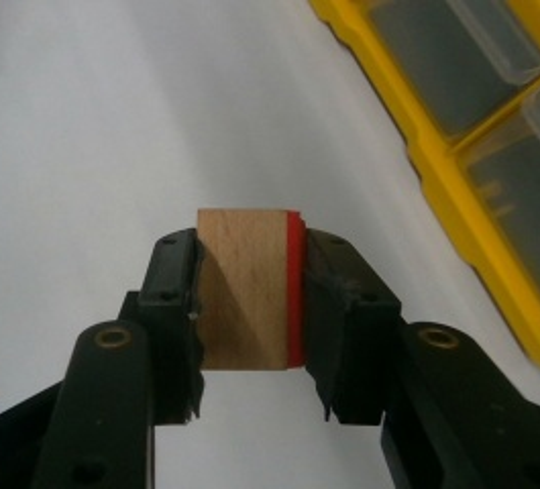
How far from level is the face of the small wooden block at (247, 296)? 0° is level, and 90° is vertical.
16°
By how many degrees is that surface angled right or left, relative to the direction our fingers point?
7° left
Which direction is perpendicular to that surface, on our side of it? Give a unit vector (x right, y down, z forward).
(0.03, -0.02, -1.00)
